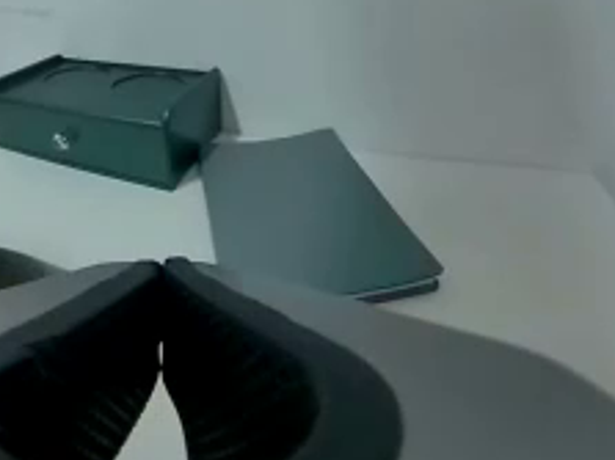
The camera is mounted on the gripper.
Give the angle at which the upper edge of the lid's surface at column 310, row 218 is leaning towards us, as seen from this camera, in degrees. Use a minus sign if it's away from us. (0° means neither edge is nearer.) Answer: -51
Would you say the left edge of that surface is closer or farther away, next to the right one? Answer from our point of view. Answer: closer
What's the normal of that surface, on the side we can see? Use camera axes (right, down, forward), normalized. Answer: [0.10, -0.75, -0.65]
